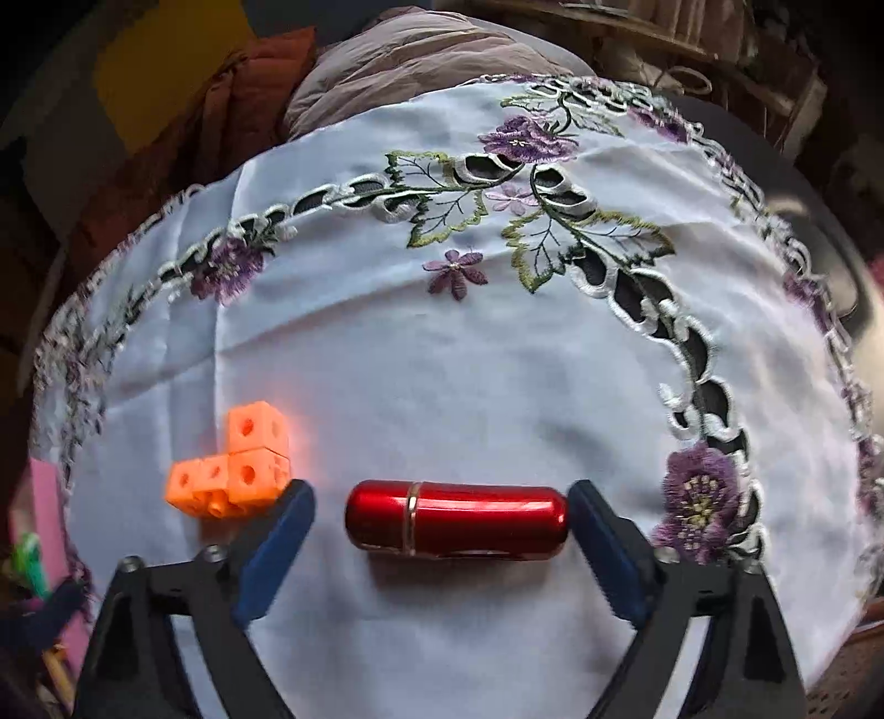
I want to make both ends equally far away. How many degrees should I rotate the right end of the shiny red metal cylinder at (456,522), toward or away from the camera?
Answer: turn it 3 degrees away from the camera
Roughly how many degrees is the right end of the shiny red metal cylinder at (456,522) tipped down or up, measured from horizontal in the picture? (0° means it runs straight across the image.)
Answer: 2 degrees down
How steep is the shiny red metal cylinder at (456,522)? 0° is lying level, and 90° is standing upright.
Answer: 1 degree
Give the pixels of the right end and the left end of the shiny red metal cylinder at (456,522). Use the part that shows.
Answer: (567,521) and (345,513)
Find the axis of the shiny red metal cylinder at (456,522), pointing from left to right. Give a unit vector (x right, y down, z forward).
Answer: [0.99, 0.00, -0.10]
